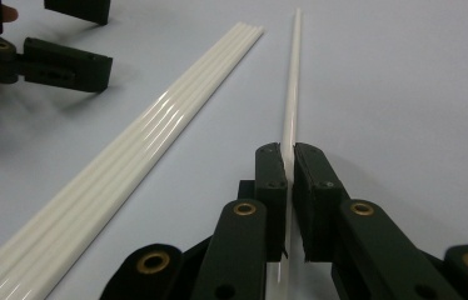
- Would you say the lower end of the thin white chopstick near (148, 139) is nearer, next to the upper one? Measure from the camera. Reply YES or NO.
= YES
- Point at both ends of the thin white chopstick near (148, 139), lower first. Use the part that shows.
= (5, 297) and (254, 21)
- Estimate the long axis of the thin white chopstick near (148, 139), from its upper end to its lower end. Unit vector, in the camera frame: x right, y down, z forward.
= [-0.56, 0.77, -0.30]
